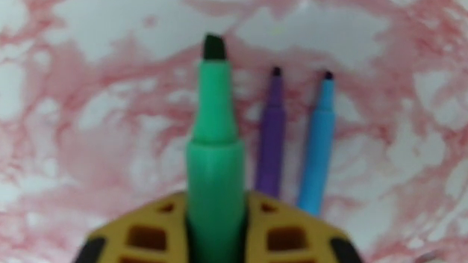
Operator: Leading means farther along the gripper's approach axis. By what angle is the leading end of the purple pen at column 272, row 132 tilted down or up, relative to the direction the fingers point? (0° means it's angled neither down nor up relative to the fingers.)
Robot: up by 42 degrees
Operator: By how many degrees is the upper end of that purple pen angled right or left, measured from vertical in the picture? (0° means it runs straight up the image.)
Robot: right by 5 degrees
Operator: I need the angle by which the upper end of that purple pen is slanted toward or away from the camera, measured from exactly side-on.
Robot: away from the camera by 8 degrees
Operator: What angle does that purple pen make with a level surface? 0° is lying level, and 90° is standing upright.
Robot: 5 degrees
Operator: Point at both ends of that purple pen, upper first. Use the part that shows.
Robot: column 277, row 66 and column 265, row 197
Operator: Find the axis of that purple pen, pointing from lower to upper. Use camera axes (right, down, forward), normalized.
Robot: x=0.10, y=-0.99, z=0.12
